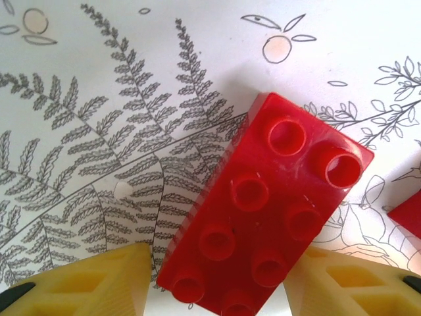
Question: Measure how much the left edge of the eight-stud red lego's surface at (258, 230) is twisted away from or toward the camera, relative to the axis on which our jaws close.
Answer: away from the camera by 4°

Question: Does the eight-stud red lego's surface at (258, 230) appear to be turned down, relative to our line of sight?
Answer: yes

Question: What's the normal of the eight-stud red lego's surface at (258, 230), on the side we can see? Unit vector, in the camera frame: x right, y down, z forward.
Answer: (-0.09, 0.25, -0.96)

